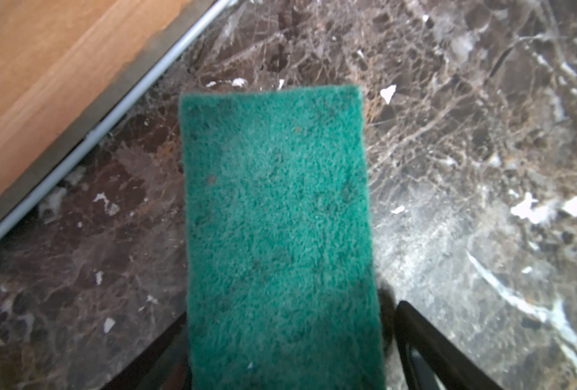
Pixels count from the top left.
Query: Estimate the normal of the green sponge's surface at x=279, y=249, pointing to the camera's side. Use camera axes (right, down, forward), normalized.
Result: [-0.05, -0.05, -1.00]
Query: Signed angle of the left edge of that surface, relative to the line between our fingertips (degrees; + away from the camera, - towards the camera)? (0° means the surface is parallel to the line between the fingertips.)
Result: 1
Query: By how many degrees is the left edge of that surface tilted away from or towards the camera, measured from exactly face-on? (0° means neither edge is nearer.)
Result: 5 degrees away from the camera
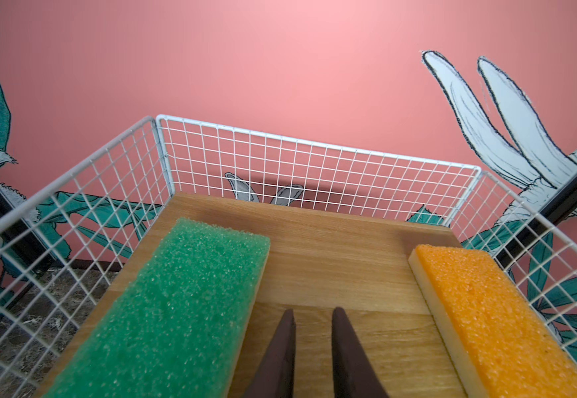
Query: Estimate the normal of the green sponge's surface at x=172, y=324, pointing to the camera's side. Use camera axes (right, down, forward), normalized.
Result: [0.15, -0.77, -0.62]
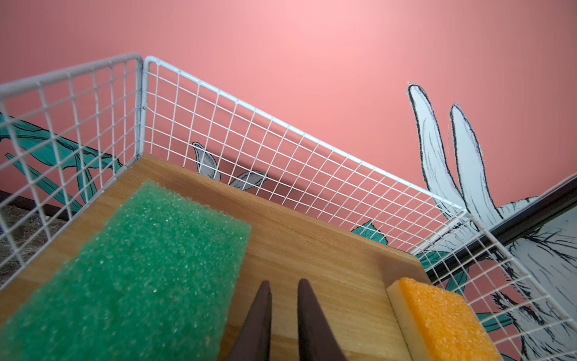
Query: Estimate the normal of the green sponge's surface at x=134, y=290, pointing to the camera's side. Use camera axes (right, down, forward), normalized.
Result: [0.46, -0.71, -0.53]
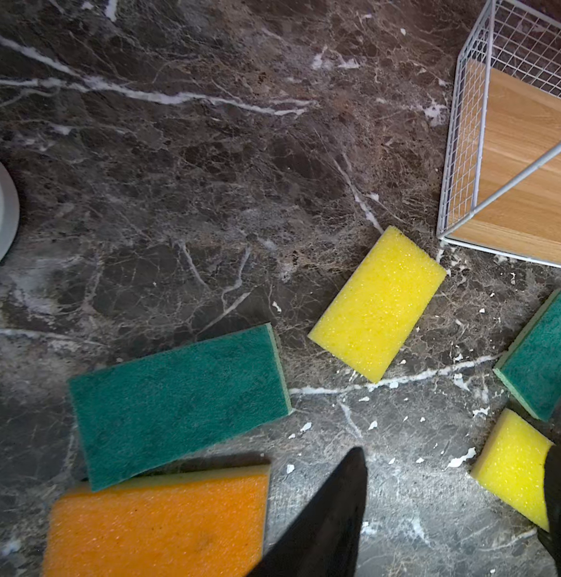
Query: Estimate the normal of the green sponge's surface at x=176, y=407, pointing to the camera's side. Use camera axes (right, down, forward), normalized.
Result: [-0.12, -0.09, -0.99]
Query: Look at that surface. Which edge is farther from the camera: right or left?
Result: the left edge
